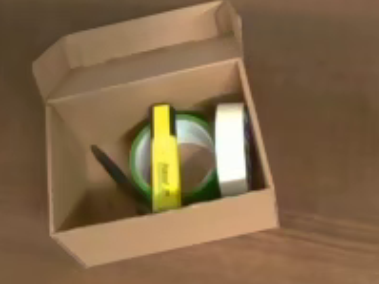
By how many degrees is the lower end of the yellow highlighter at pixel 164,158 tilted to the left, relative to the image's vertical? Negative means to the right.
-3
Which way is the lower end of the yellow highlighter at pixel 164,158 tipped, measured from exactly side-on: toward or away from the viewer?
Toward.
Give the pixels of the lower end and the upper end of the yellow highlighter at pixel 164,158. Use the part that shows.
167,211 and 162,105
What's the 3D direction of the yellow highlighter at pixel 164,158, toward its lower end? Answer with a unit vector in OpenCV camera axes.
(0.06, 0.95, -0.30)
